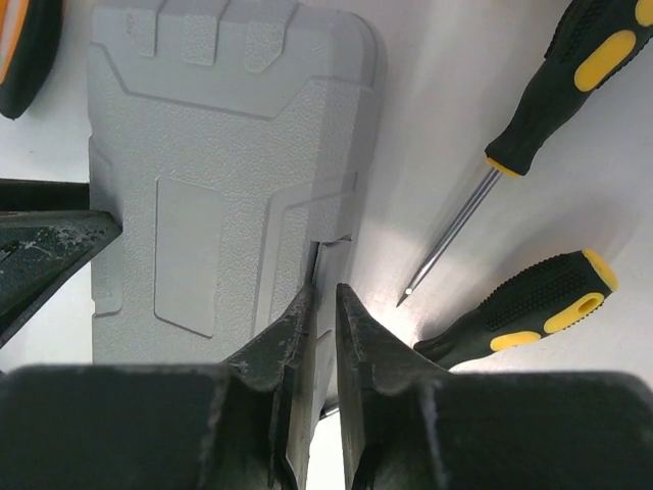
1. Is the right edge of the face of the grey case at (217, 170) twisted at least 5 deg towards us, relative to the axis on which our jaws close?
yes
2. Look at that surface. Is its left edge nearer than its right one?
no
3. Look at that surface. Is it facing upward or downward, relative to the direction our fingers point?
up
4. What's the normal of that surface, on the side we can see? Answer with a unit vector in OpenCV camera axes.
[-0.34, 0.25, -0.91]
